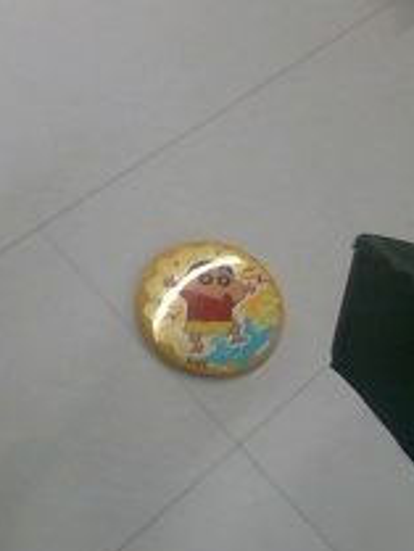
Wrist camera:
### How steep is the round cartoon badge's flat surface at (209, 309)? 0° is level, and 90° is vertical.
4 degrees

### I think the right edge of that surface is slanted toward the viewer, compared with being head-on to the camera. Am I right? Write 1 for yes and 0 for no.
0

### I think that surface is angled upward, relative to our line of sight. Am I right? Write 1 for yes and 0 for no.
1

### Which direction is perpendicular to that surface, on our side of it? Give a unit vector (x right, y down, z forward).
x=0.18, y=-0.45, z=-0.87

